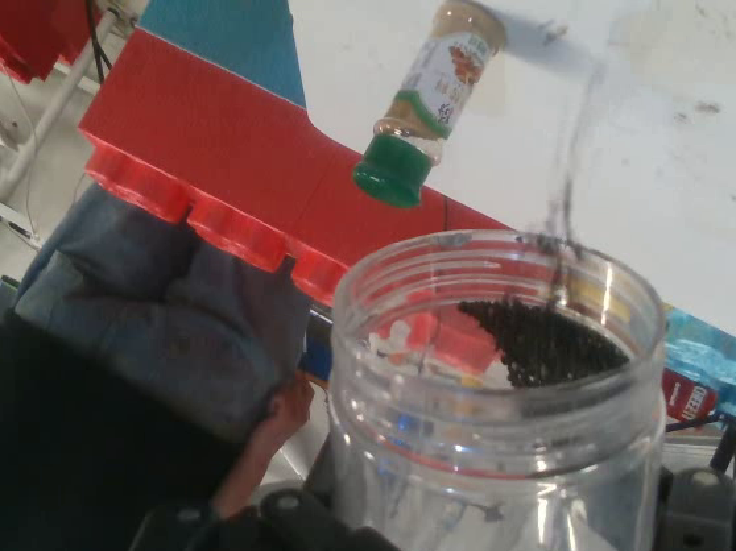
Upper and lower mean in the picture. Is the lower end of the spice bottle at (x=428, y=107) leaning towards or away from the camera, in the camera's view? towards the camera
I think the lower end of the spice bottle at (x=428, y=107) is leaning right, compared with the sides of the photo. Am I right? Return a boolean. false
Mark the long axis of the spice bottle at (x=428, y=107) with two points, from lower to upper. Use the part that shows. (x=379, y=200) and (x=480, y=6)
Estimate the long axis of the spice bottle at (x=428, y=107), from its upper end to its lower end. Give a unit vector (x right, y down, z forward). (-0.45, 0.88, -0.14)
